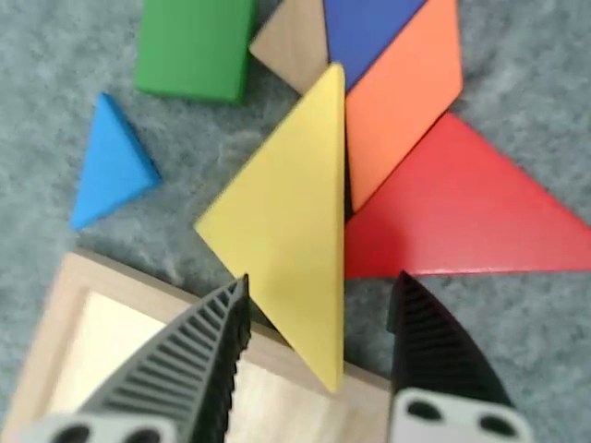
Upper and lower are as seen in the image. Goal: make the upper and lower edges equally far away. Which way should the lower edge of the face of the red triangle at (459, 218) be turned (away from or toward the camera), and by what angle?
turn it 6° toward the camera
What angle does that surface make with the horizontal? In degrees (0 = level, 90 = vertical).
2°
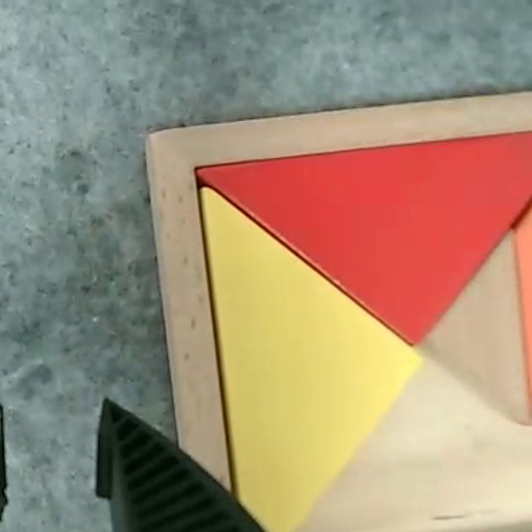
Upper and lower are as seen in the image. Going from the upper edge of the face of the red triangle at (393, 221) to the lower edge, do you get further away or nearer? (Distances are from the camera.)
nearer
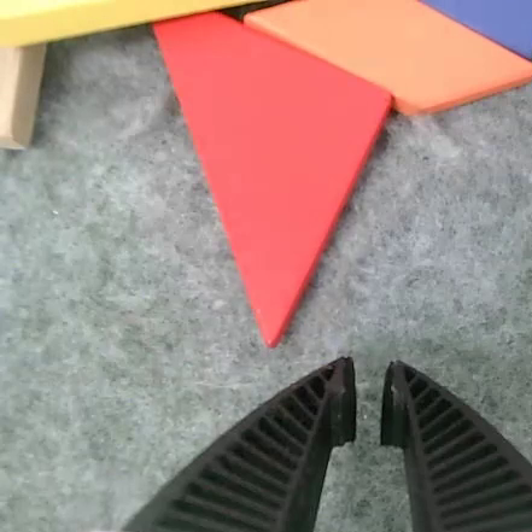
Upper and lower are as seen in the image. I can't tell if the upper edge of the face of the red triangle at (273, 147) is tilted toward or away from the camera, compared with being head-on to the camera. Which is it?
away from the camera
